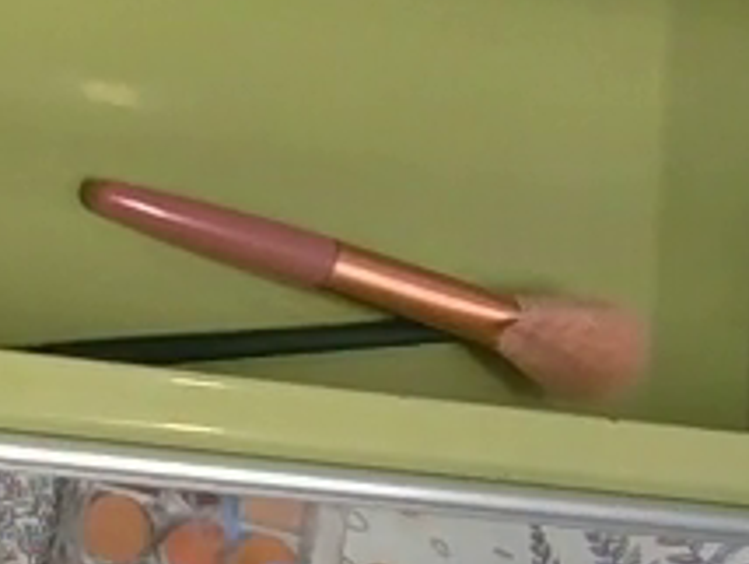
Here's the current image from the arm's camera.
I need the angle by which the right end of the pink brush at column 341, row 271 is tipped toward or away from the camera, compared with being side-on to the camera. away from the camera by 30 degrees
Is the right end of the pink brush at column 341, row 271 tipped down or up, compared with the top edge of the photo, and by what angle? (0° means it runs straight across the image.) down by 17 degrees
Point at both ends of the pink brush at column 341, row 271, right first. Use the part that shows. column 645, row 366 and column 81, row 189
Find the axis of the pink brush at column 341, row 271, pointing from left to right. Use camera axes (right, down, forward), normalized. (0.81, 0.31, 0.50)
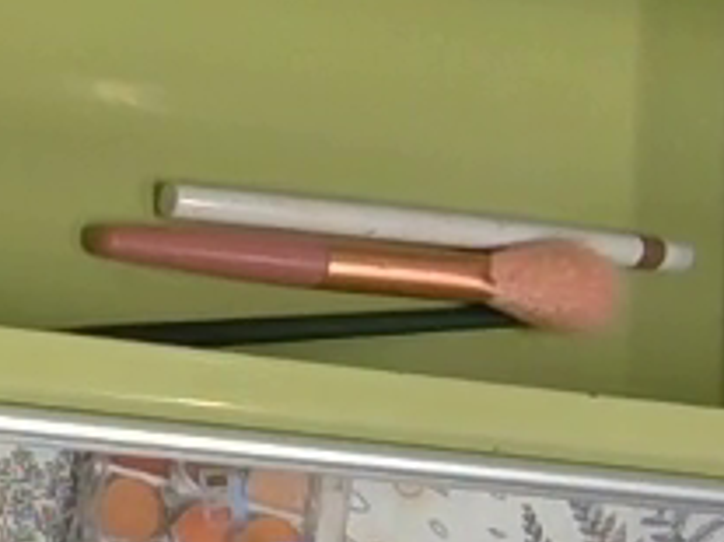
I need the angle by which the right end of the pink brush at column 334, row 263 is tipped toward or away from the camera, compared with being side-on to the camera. away from the camera by 34 degrees
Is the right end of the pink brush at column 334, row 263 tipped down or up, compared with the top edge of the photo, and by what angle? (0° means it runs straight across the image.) down by 6 degrees
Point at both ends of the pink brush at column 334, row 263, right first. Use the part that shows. column 623, row 293 and column 84, row 237
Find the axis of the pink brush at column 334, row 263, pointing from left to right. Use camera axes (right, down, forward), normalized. (0.82, 0.11, 0.56)
